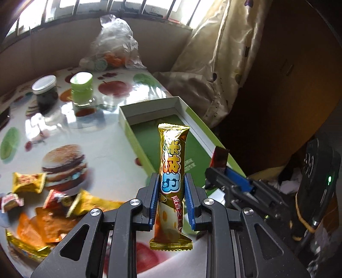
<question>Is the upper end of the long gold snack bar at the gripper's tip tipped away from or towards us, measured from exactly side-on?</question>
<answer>Away from us.</answer>
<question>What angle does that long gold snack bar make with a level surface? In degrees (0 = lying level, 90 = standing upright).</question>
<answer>11°.</answer>
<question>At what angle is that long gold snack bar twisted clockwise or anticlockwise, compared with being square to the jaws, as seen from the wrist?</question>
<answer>Clockwise by 5°.</answer>
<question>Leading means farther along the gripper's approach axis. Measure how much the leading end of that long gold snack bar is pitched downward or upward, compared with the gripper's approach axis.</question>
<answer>Upward by 48°.</answer>
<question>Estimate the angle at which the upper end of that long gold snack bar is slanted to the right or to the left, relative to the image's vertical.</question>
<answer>To the right by 4°.</answer>
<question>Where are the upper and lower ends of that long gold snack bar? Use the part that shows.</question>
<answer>(175, 123) and (167, 250)</answer>
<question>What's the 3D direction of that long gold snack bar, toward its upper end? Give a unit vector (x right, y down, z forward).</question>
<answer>[0.06, -0.87, 0.48]</answer>
